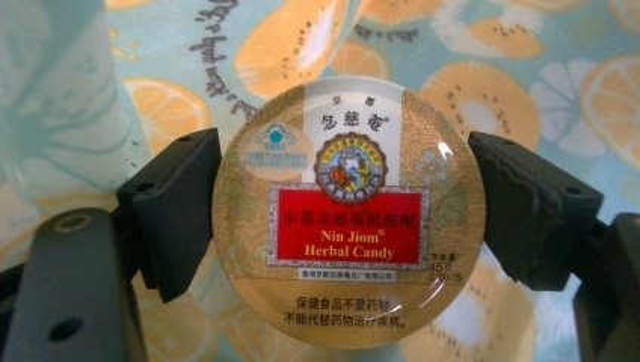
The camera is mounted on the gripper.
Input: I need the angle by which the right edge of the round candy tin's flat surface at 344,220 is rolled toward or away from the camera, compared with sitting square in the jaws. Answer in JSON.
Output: {"direction": "none", "degrees": 0}
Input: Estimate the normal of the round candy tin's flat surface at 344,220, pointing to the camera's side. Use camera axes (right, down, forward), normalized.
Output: (0.00, 0.00, -1.00)
